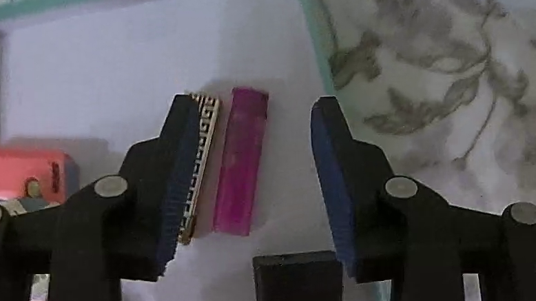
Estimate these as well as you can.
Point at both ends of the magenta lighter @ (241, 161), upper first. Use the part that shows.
(251, 88) and (230, 234)
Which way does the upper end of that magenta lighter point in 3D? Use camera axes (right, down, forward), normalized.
[0.13, -0.99, 0.11]
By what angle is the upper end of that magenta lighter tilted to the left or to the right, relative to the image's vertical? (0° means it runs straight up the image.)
To the right by 8°
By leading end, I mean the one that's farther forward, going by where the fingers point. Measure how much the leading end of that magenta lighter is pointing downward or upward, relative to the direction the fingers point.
Upward by 48°
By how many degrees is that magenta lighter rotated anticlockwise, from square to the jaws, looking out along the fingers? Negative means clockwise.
-10
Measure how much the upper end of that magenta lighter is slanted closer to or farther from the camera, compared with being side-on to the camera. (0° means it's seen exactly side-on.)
Farther from the camera by 4°
